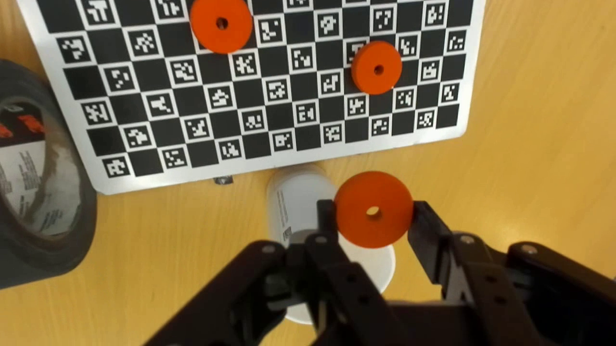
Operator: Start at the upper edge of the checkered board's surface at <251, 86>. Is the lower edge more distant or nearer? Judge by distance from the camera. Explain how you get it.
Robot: Normal (right, down, forward): x=0.23, y=0.44, z=-0.87
Result: more distant
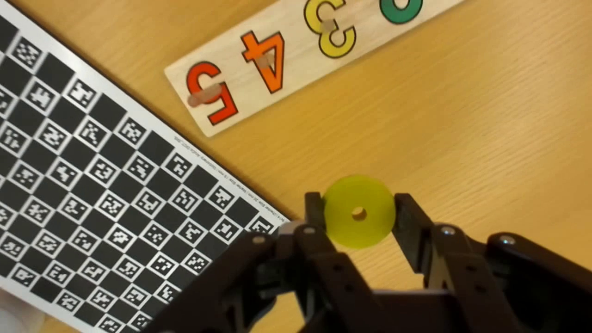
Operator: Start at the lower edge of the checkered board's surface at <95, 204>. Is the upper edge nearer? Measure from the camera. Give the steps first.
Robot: Normal (right, down, forward): x=0.05, y=0.32, z=-0.95
Result: yes
